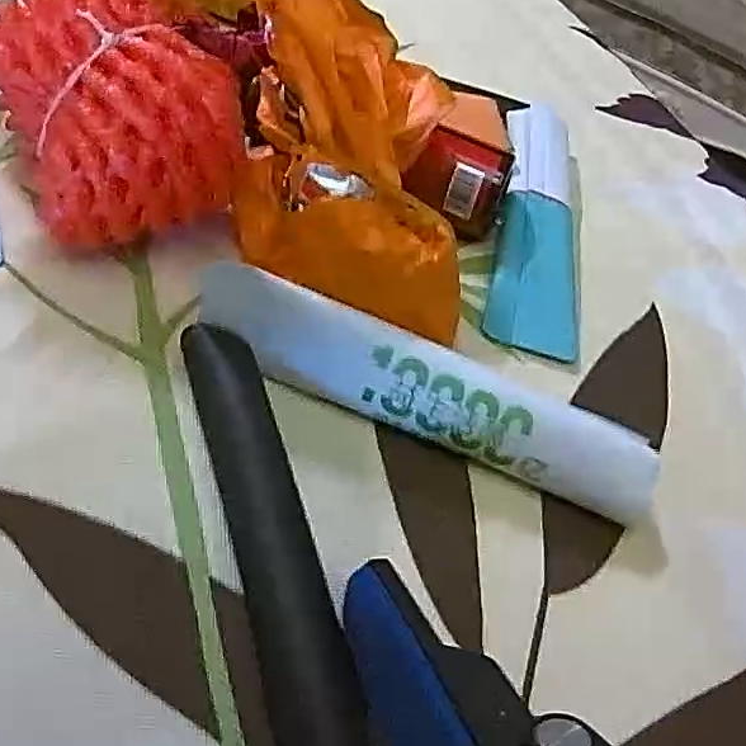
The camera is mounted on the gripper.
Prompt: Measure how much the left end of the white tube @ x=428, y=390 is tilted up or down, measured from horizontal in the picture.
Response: Up by 25 deg

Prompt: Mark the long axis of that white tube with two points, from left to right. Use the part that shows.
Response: x=195, y=288 and x=654, y=500

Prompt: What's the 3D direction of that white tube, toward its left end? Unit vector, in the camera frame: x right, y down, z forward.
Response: (-0.91, -0.40, 0.02)

